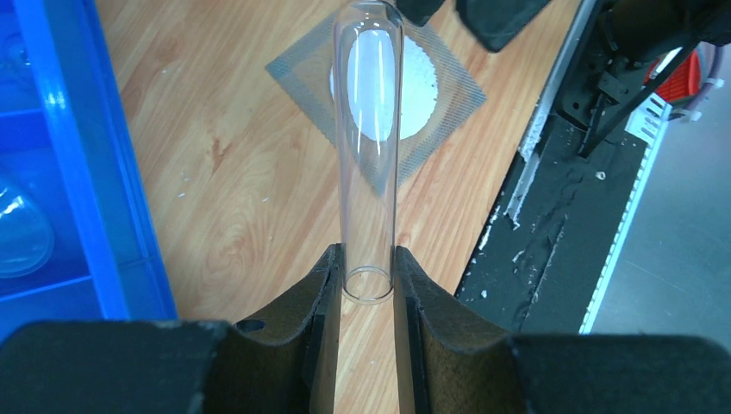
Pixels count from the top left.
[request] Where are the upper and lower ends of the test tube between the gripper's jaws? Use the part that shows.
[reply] (365, 0) and (370, 304)
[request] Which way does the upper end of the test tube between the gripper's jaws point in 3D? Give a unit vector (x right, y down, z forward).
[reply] (-0.02, -0.93, -0.37)
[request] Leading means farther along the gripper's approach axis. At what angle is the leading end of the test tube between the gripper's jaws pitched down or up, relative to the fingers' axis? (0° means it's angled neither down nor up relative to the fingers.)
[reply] 61° up
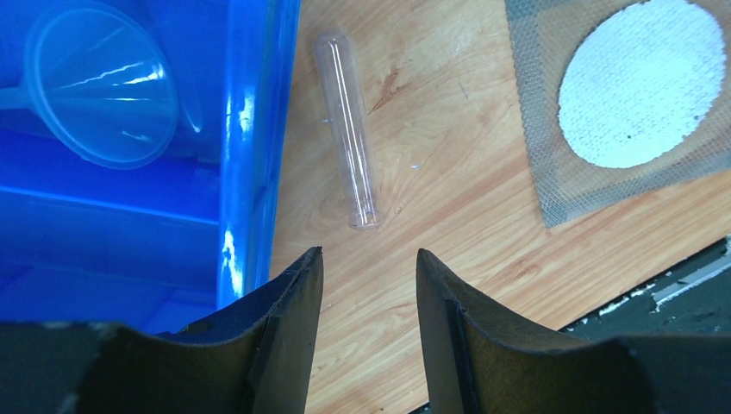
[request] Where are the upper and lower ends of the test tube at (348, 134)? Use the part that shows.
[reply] (328, 29) and (367, 229)
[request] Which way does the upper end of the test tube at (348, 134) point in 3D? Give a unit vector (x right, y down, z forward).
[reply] (-0.17, -0.90, -0.39)
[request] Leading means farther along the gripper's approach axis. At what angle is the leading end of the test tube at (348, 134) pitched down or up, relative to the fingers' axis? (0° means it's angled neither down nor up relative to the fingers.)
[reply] 63° up
